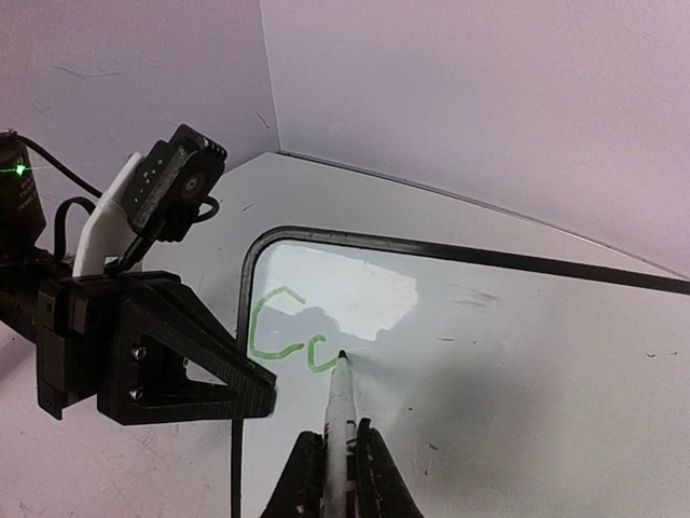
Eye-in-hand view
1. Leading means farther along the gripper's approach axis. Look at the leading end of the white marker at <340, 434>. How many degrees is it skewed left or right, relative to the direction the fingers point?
Right by 1°.
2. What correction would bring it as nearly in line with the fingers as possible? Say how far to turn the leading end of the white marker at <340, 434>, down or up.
Turn it up by 16°.
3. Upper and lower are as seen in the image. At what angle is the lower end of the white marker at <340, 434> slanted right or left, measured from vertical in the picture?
Left by 1°.
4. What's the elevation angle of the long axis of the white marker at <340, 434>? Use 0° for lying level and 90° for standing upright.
27°.
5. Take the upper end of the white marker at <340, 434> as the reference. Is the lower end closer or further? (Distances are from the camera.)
Closer.
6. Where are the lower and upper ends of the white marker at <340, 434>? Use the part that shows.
<339, 517> and <341, 351>
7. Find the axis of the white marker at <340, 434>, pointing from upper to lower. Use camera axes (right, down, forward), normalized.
[0.00, 0.18, -0.98]
